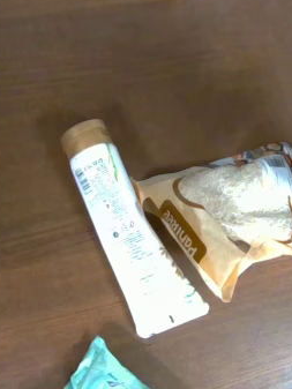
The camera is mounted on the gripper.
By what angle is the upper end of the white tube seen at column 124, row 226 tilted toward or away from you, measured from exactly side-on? 4 deg away from me.
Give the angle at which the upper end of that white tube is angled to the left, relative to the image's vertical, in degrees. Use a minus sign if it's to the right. 24
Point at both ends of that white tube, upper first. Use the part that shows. column 78, row 124 and column 172, row 331
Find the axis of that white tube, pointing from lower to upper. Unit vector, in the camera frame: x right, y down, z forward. [-0.42, -0.90, 0.11]
